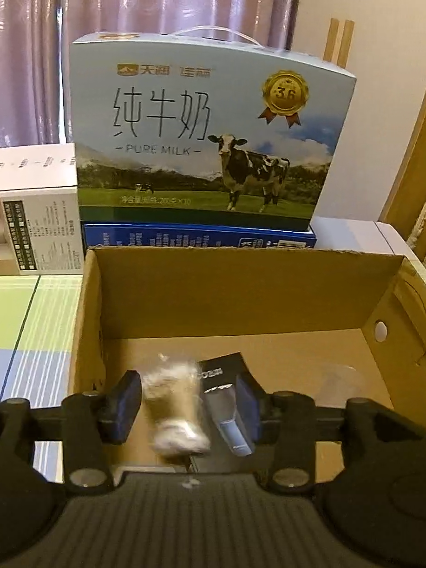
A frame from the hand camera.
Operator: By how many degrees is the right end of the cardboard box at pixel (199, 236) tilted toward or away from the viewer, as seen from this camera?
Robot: Away from the viewer by 8 deg
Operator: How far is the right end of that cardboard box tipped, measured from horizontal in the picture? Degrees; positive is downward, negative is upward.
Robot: 2
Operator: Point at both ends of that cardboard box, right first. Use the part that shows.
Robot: (315, 242) and (82, 235)
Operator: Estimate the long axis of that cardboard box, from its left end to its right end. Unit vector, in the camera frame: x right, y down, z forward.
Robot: x=0.99, y=0.02, z=0.16
